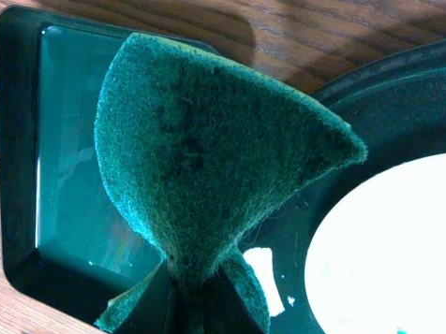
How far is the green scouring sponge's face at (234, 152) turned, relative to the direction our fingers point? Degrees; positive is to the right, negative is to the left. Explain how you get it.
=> Normal (right, down, forward): [0.14, 0.02, -0.99]
Fingers: [-0.09, -0.44, 0.90]
Result: 2
